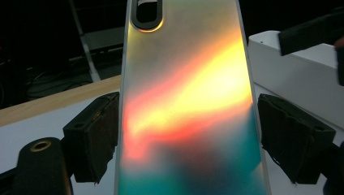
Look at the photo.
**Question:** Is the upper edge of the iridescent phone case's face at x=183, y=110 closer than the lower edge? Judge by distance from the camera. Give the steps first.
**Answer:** Normal (right, down, forward): x=0.00, y=-0.24, z=-0.97
Result: nope

